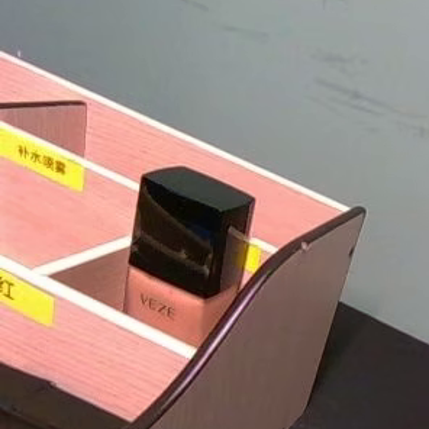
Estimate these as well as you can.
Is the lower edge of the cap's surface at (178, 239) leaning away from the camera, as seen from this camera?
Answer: Yes.
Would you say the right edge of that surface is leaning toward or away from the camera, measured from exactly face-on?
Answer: Toward the camera.
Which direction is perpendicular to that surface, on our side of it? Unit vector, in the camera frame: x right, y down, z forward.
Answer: x=-0.52, y=0.24, z=-0.82
